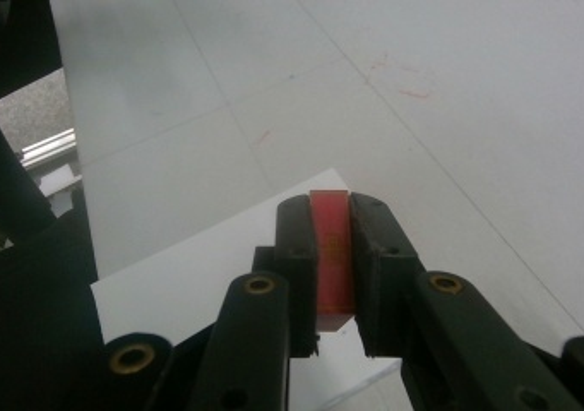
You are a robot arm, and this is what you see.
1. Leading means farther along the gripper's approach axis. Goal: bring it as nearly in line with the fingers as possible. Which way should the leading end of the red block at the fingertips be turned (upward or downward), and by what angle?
turn it down by 42°
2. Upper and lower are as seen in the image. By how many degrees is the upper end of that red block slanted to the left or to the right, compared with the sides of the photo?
left by 3°
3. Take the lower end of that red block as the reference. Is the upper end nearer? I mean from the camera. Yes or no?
no
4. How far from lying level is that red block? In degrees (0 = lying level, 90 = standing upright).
1°
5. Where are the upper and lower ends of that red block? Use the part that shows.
(331, 190) and (338, 331)
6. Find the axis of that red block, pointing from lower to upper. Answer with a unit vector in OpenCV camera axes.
[0.01, -0.86, 0.51]
